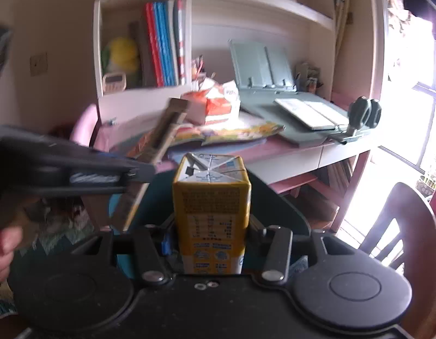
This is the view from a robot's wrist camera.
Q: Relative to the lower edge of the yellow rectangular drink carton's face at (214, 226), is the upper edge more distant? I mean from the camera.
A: nope
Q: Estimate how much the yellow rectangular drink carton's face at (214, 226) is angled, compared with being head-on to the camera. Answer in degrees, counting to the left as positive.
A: 0
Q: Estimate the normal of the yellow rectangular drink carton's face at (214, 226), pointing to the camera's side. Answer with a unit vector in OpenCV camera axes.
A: [0.02, 0.36, -0.93]
